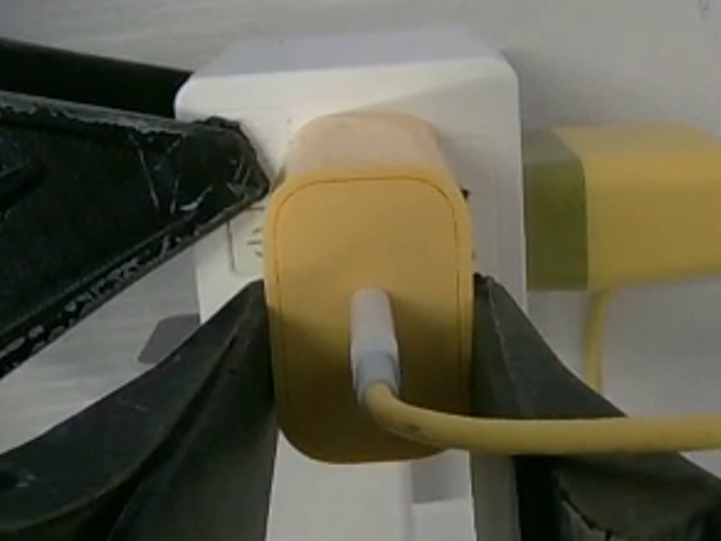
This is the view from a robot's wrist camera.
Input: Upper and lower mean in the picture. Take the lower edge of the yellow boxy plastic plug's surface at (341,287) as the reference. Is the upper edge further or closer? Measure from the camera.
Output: closer
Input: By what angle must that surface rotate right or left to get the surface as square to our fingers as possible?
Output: turn it left by 6 degrees
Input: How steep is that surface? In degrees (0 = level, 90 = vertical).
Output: 13 degrees
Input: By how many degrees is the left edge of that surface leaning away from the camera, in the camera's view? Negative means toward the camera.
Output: 0
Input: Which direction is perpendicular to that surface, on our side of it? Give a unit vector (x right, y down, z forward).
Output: x=0.01, y=0.23, z=-0.97
